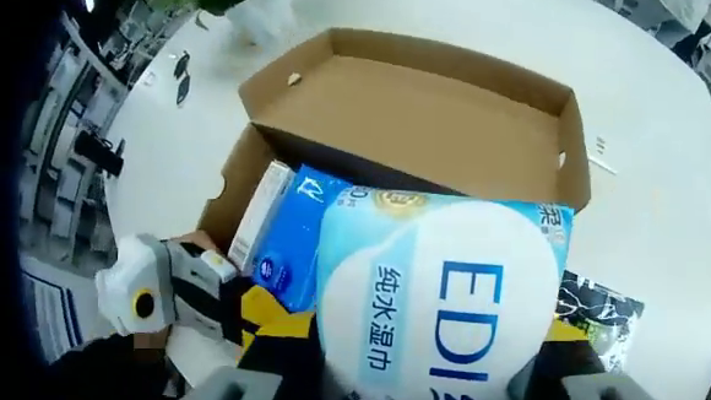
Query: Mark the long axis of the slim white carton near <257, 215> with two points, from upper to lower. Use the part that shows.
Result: <283, 163> and <235, 269>
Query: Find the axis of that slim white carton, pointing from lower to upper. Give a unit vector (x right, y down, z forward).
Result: (0.42, -0.89, 0.19)
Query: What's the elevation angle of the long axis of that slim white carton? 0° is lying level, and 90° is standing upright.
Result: 0 degrees
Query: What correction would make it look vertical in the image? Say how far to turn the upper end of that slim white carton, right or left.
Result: turn it 25 degrees left
